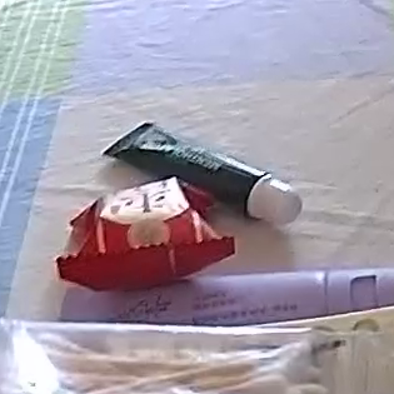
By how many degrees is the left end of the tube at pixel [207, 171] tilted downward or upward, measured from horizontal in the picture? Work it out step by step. Ends: left [113, 132]; right [300, 211]
Result: up by 23 degrees
